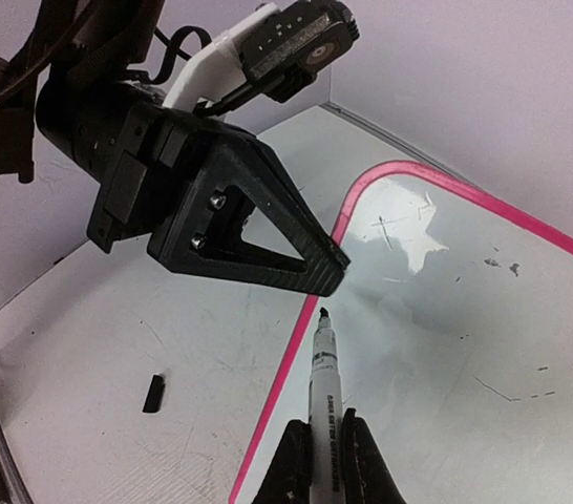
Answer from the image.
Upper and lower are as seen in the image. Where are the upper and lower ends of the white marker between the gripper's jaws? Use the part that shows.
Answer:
325,308 and 327,503
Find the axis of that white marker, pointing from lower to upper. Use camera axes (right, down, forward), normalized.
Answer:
(0.09, -0.48, 0.87)
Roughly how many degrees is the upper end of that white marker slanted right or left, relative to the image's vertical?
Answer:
Left by 1°
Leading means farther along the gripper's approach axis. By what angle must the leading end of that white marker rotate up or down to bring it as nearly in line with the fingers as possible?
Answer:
Turn it down by 3°
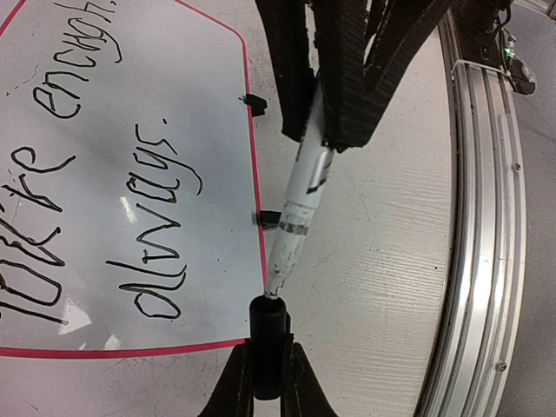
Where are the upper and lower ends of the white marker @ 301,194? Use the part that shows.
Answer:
327,89 and 273,299
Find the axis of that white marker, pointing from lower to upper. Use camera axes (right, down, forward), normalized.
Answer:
(0.24, -0.96, -0.18)
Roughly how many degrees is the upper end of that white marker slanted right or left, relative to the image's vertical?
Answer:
Right by 14°
